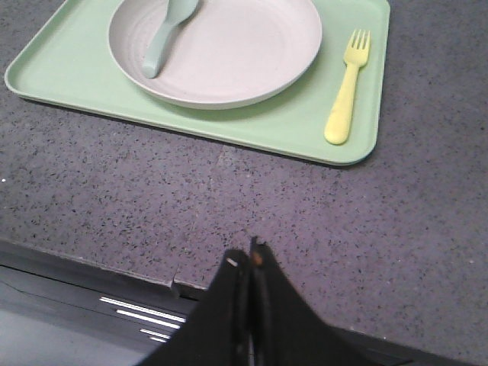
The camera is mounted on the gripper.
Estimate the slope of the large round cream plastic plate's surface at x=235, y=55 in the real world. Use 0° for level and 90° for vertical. 1 degree
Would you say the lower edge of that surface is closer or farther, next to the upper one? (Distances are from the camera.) closer
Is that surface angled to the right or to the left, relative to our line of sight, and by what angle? left by 1 degree
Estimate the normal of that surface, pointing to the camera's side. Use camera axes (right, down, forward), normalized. x=0.00, y=-0.51, z=-0.86
